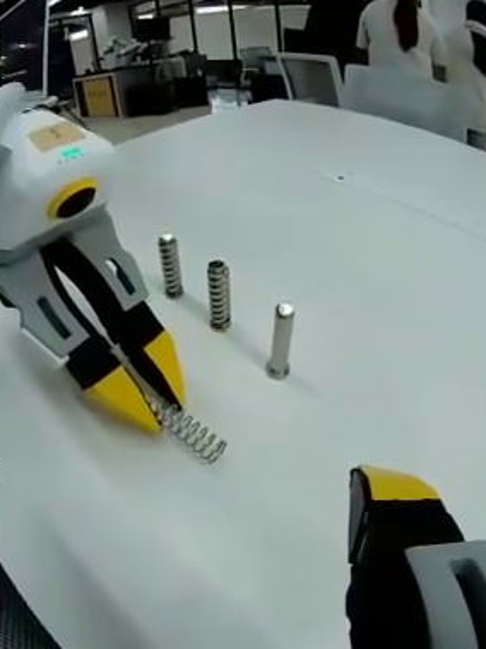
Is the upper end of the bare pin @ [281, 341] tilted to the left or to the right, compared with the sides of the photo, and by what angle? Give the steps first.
Ends: upper [286, 303]; lower [276, 379]
Result: Right by 8 degrees
